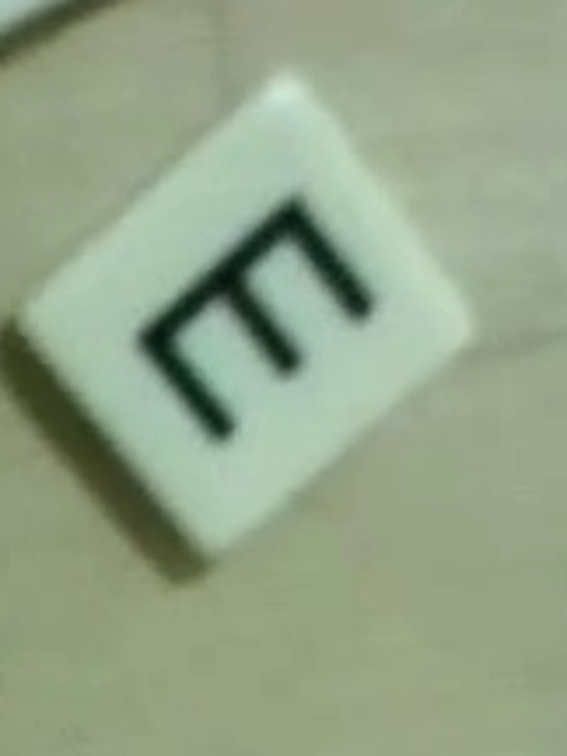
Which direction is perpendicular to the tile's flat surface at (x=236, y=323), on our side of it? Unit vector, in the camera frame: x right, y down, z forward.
(0.25, 0.09, -0.96)
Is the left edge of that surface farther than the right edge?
no
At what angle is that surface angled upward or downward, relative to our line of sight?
4° downward
